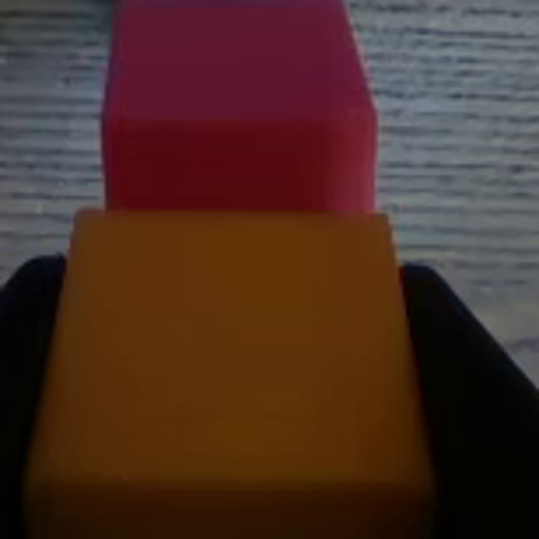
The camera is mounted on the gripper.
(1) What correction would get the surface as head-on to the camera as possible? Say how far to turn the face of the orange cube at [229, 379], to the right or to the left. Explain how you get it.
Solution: Normal (right, down, forward): [0.03, -0.60, -0.80]
Result: 0°.
